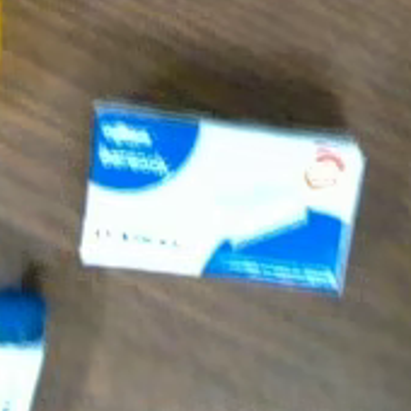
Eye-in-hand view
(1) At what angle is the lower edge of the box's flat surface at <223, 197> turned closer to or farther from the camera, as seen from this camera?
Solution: farther from the camera by 15 degrees
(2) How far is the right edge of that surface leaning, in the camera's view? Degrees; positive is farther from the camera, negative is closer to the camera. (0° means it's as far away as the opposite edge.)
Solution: -7
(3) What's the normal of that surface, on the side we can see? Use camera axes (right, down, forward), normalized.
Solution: x=-0.14, y=0.26, z=-0.95
